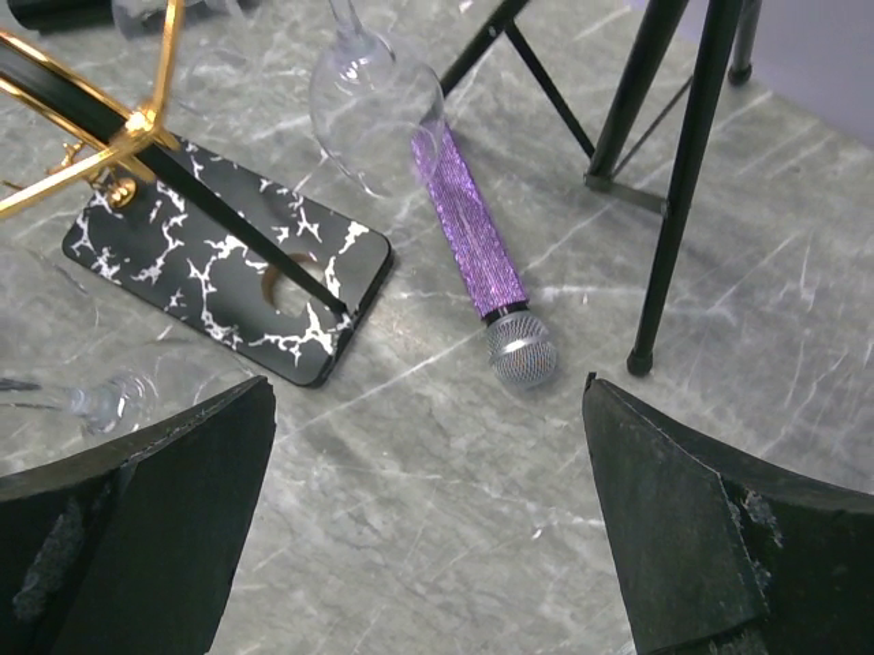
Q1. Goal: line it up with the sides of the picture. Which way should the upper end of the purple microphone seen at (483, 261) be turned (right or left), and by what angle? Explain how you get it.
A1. Ends: upper (429, 133); lower (536, 385)
Result: turn it right by 23°

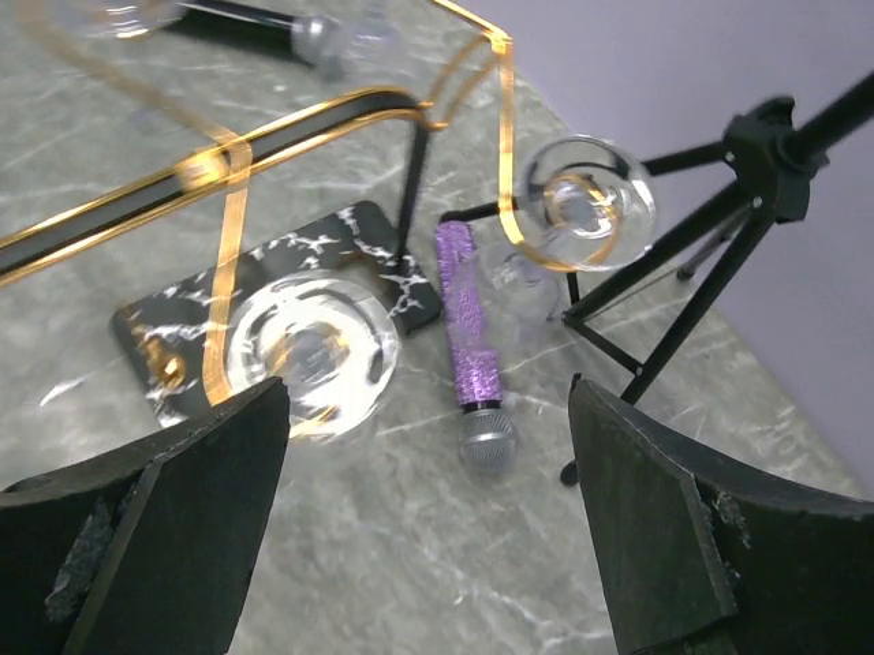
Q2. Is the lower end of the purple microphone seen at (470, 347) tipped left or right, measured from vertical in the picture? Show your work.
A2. Ends: lower (494, 474); upper (445, 222)
Result: right

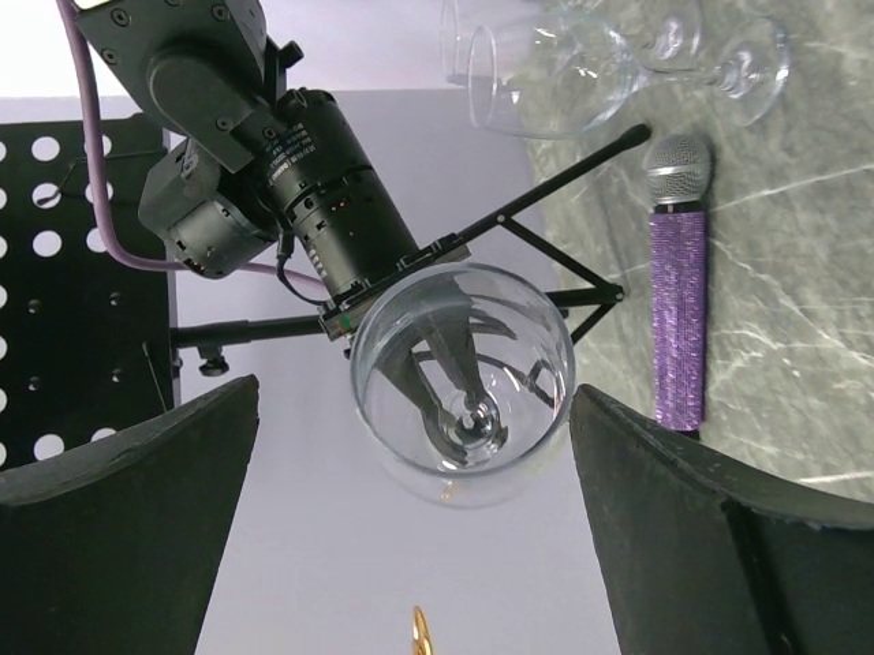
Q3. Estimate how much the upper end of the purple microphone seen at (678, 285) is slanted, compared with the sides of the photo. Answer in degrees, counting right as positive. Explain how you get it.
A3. Ends: upper (680, 134); lower (676, 430)
Result: 1

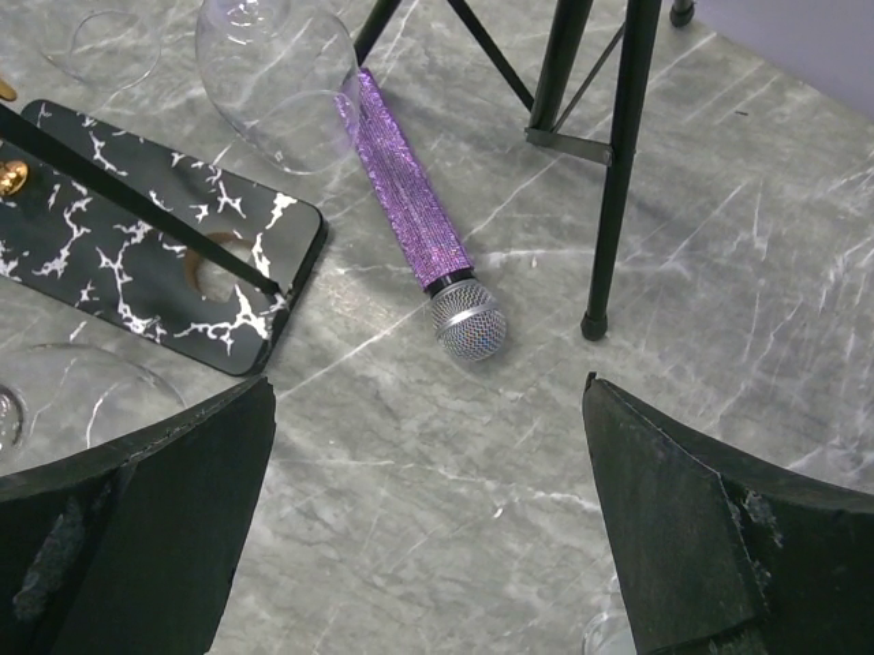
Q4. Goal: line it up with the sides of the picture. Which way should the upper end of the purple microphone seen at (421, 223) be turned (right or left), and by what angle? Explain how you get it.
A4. Ends: upper (351, 74); lower (485, 357)
Result: turn it right by 25°

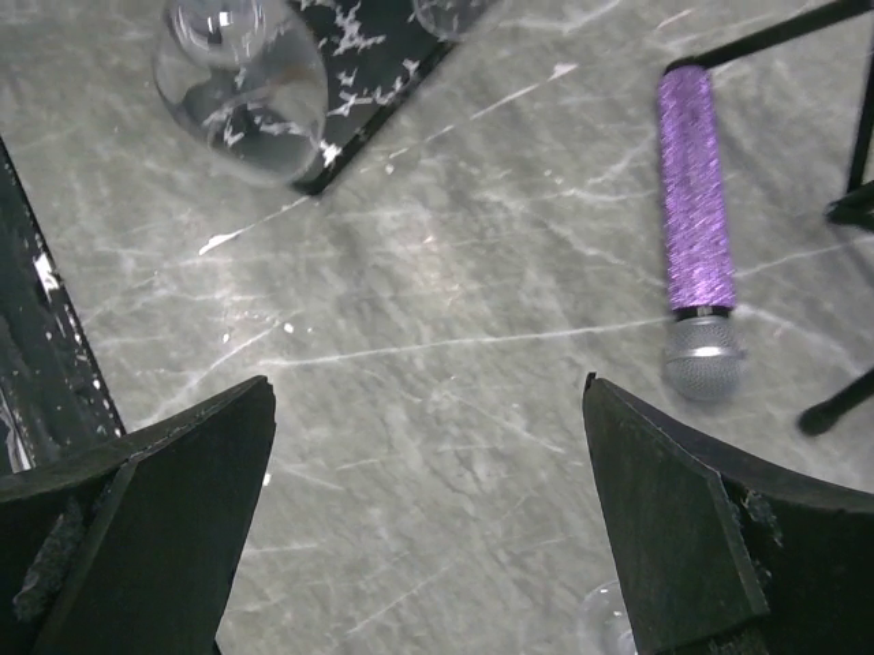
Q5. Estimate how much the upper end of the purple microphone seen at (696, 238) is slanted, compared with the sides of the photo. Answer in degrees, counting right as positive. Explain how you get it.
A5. Ends: upper (683, 65); lower (706, 400)
Result: -4

